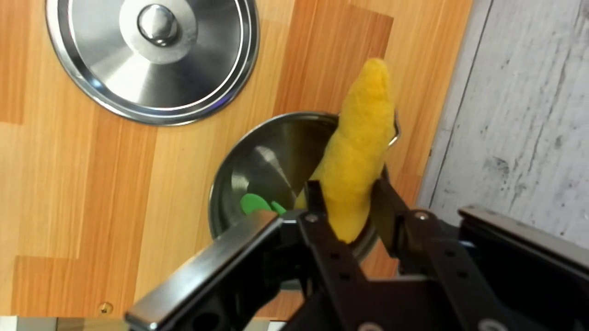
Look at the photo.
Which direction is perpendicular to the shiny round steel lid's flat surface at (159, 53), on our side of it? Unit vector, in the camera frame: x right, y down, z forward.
(0.27, 0.21, -0.94)
